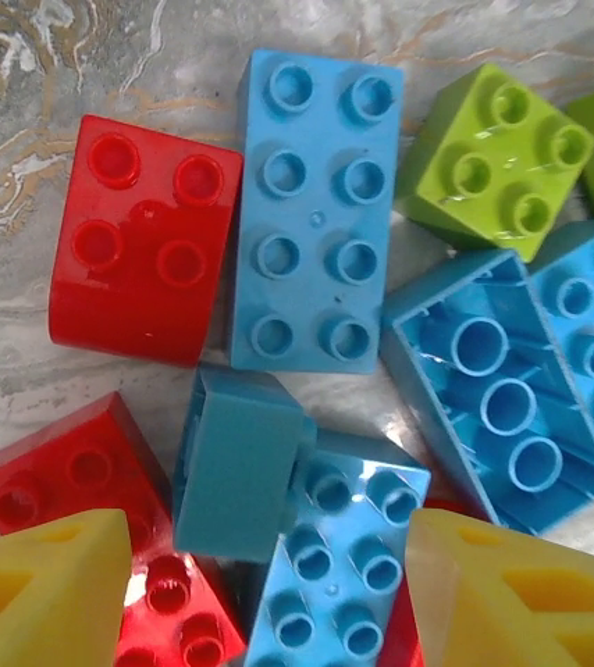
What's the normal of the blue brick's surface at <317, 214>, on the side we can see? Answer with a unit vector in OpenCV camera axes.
x=0.23, y=0.13, z=-0.97
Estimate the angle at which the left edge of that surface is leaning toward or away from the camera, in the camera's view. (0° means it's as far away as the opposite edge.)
Toward by 15 degrees
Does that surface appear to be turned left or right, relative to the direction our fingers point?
Right
